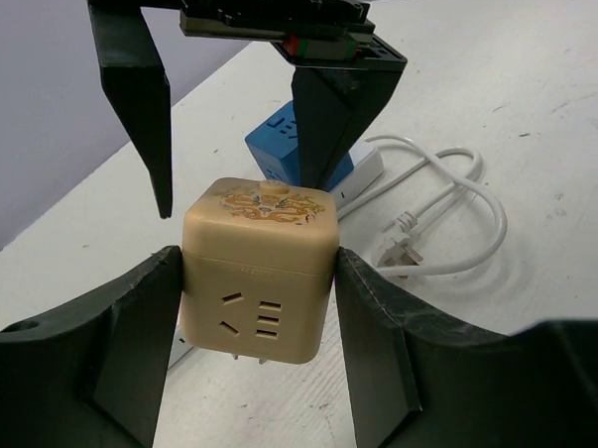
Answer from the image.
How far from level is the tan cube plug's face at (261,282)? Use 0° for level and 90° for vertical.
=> 64°.
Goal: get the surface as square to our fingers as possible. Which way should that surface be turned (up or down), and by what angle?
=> Turn it down by 31°.
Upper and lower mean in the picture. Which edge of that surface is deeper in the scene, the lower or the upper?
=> Lower.
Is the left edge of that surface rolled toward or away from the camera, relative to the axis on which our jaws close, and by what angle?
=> Away by 6°.
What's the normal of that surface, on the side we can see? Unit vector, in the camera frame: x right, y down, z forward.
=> (-0.05, 0.35, -0.93)
